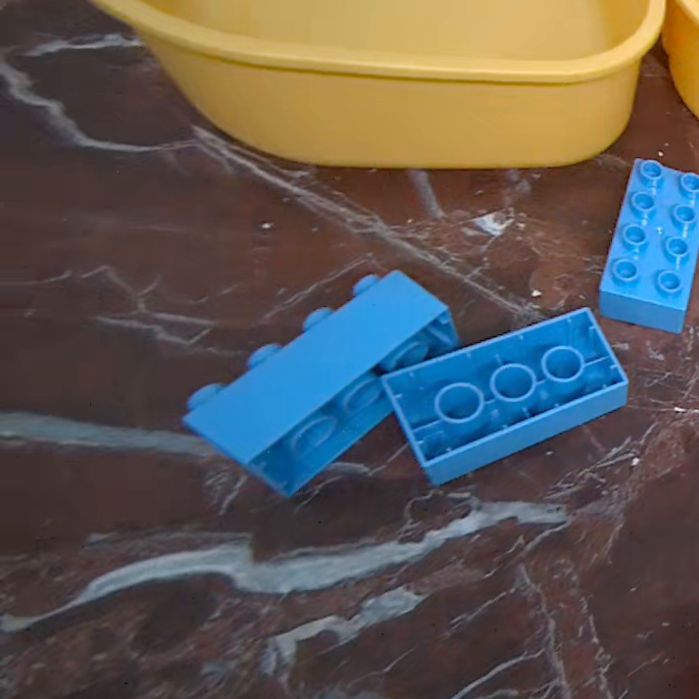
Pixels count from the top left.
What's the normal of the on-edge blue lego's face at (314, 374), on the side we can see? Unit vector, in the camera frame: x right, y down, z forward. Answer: x=-0.22, y=-0.46, z=-0.86
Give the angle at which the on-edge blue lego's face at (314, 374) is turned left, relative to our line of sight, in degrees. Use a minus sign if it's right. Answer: 16
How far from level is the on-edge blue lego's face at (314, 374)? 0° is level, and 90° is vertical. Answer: 1 degree
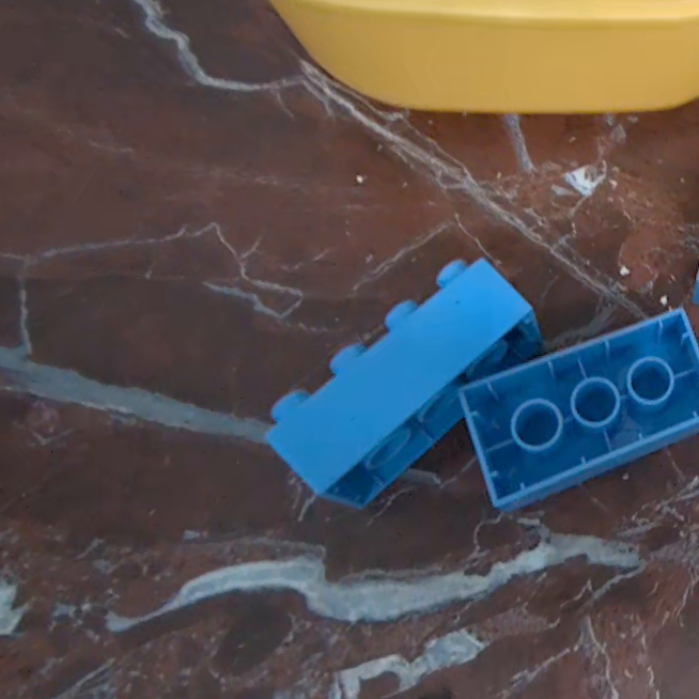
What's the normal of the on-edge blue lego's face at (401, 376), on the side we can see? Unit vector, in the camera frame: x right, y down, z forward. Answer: x=-0.30, y=-0.29, z=-0.91
